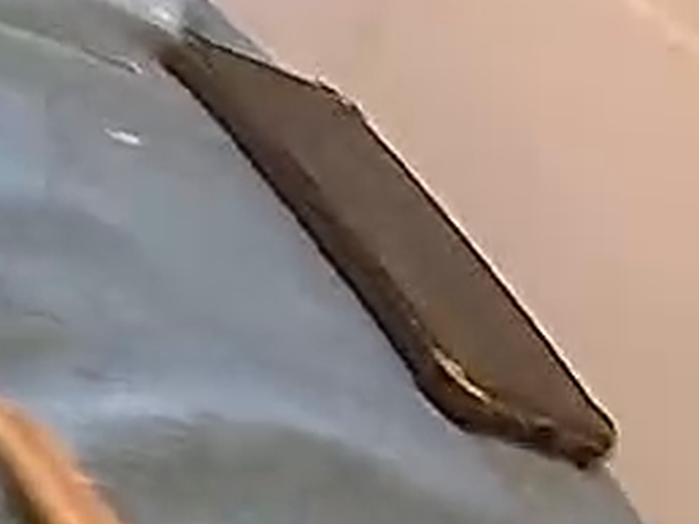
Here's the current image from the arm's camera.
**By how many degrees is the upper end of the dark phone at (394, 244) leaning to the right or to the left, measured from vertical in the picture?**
40° left

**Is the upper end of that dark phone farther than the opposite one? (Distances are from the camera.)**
yes

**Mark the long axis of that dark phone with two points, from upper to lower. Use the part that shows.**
(192, 24) and (574, 481)

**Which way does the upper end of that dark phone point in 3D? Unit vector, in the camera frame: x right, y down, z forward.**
(-0.52, -0.63, 0.58)

